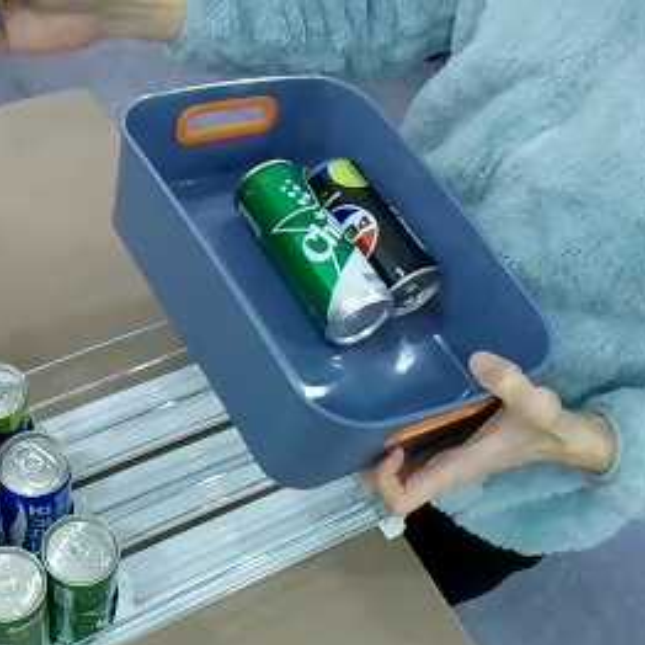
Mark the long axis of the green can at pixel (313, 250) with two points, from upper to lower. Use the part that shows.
(251, 169) and (372, 332)
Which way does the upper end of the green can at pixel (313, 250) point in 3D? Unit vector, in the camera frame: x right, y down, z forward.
(-0.52, -0.75, 0.40)
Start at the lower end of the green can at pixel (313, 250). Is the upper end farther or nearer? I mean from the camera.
farther
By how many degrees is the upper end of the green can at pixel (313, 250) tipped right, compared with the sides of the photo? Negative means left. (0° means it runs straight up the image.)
-37
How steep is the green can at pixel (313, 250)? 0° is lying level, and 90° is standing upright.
3 degrees
